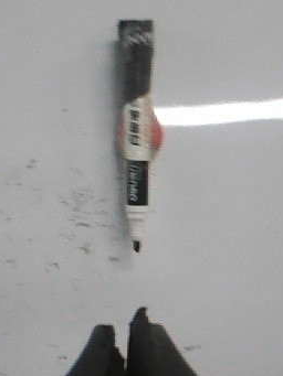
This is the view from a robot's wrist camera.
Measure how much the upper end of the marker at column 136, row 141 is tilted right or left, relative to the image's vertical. 0°
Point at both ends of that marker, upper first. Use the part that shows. column 137, row 20 and column 136, row 251
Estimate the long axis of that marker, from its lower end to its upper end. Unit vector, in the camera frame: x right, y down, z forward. (0.00, -1.00, -0.09)
